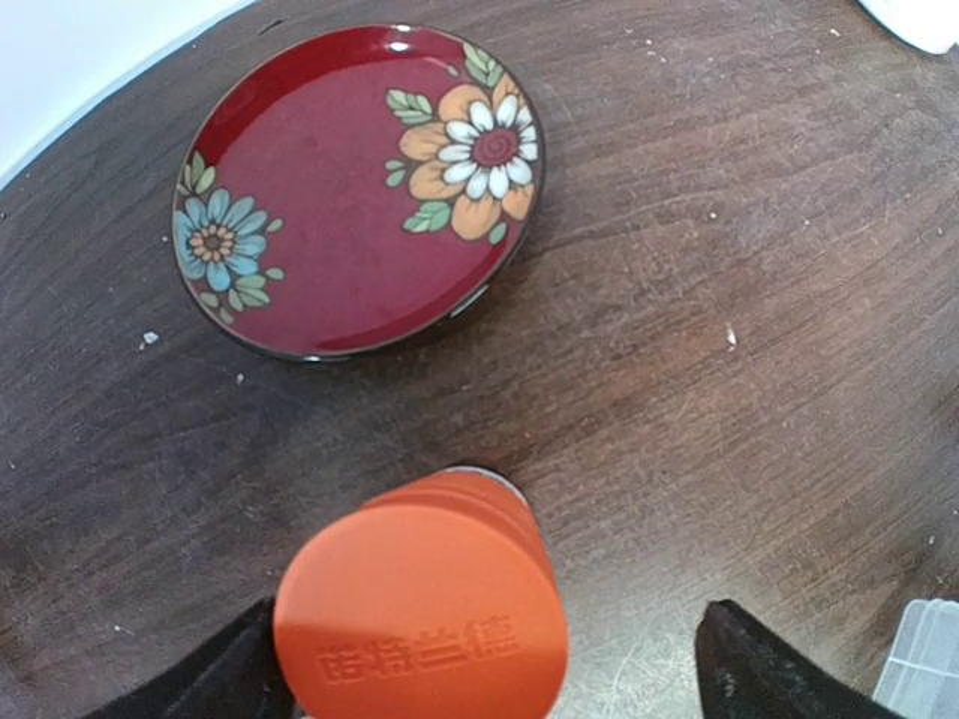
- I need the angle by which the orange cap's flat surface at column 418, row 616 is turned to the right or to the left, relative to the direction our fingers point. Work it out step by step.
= Normal (right, down, forward): [-0.04, -0.16, -0.99]
Fingers: [0.04, -0.38, 0.92]
Result: 0°
